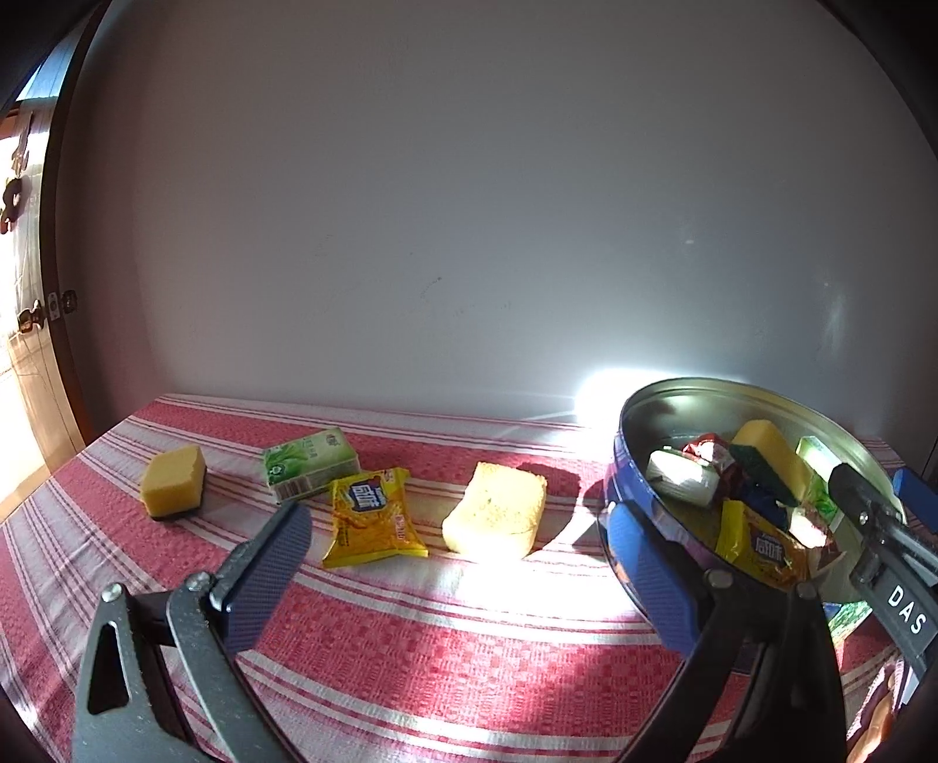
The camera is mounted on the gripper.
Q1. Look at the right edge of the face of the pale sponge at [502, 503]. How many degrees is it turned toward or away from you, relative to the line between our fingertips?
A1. toward by 1 degree

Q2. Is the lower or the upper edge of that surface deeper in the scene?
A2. upper

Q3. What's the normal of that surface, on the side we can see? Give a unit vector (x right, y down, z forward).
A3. x=0.01, y=-0.92, z=-0.40

